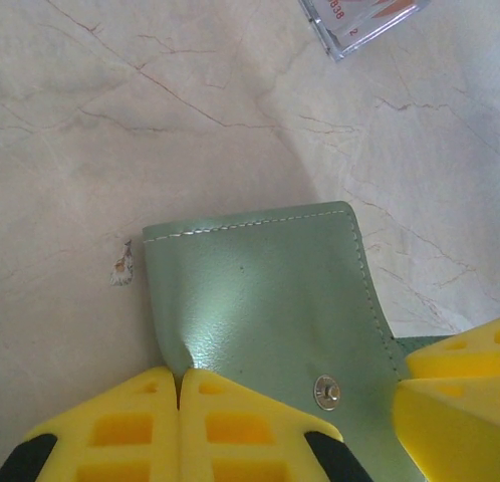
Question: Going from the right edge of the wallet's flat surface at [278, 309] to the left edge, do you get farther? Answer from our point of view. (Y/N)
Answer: N

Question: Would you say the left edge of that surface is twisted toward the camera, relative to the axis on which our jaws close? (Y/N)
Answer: Y

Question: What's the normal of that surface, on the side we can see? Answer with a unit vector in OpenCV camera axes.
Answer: (0.58, -0.13, -0.80)

